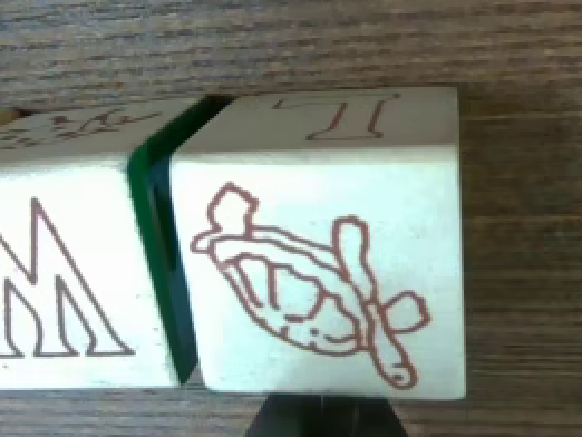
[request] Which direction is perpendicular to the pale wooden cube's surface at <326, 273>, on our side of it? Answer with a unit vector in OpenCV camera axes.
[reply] (-0.18, 0.41, -0.89)
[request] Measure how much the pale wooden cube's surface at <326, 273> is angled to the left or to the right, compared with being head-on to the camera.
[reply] left by 9°
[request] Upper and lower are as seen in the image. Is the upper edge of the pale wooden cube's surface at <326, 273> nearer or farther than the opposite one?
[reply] nearer
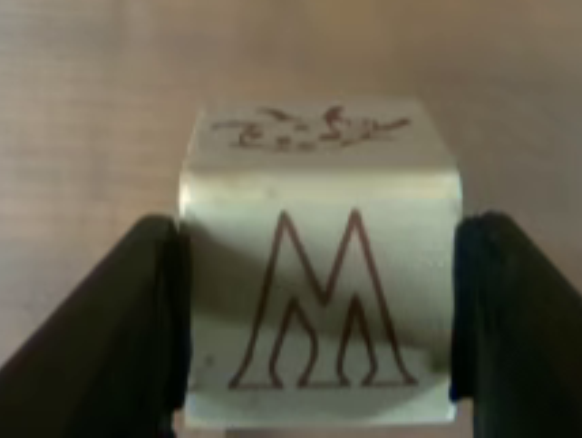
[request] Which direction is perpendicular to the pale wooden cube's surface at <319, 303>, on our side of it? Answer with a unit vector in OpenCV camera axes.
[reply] (-0.02, 0.35, -0.94)
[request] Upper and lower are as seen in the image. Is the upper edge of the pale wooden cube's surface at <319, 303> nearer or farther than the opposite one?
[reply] nearer
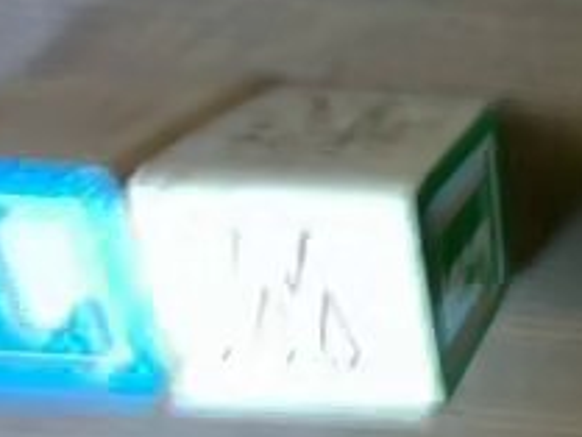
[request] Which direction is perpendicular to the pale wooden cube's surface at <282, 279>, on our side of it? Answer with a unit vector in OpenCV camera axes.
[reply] (-0.43, 0.45, -0.78)
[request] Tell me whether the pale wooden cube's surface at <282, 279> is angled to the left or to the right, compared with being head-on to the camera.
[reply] left
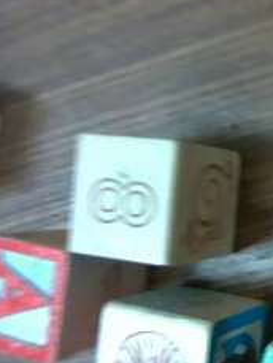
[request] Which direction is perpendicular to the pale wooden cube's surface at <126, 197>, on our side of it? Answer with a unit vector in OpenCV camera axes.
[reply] (-0.63, -0.05, -0.77)
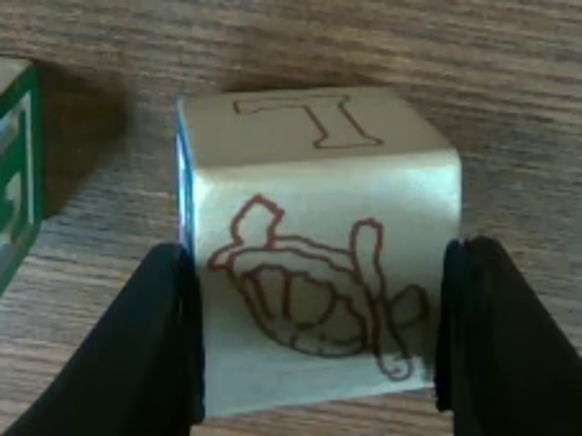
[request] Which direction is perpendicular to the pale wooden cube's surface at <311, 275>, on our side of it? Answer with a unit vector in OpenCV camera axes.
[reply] (0.09, 0.43, -0.90)
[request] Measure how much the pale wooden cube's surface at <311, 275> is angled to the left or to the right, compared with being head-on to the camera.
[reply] right by 7°
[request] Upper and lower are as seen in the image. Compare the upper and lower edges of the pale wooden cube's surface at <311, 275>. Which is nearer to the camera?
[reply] upper
